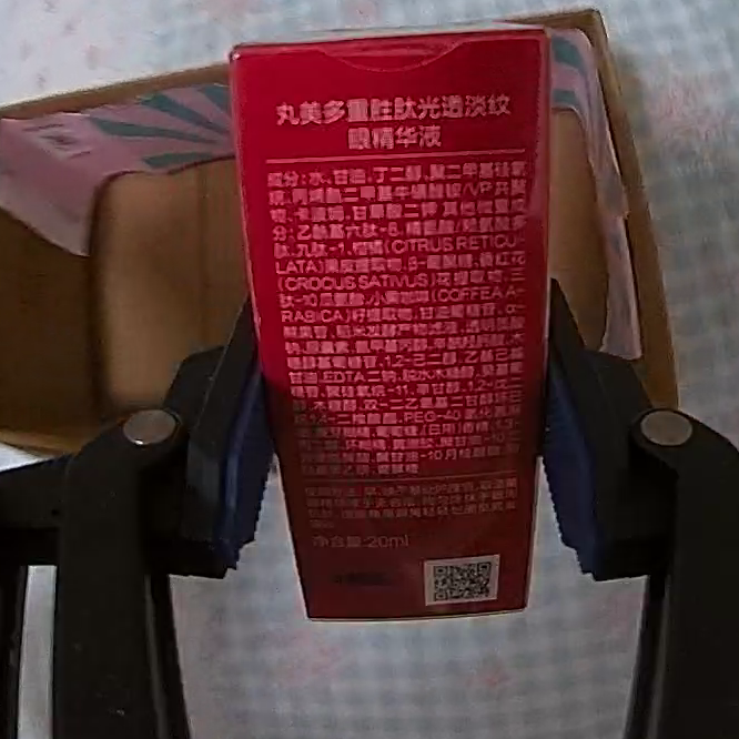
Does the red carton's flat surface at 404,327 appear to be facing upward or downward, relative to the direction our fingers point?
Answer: upward
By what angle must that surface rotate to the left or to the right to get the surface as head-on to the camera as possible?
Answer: 0°
